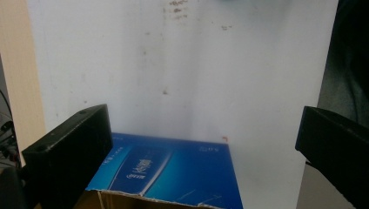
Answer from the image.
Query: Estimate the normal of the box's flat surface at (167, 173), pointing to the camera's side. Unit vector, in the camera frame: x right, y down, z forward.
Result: [0.05, -0.98, -0.21]
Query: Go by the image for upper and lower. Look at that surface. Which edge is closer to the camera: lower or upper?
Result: The lower edge.
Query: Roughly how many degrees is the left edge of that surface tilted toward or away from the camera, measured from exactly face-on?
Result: 2 degrees toward the camera.
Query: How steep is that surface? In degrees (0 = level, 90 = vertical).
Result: 89 degrees.
